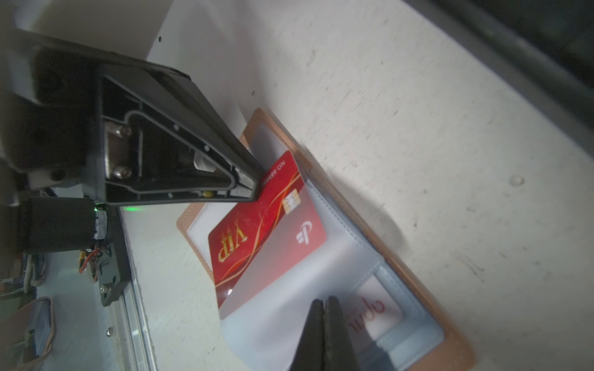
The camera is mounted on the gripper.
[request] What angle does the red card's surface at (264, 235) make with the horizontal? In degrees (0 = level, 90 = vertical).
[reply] 11°
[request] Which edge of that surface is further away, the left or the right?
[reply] Left
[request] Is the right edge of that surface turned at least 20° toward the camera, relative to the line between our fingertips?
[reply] Yes
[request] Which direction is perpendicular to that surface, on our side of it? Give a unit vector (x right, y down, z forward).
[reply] [-0.60, -0.25, -0.76]
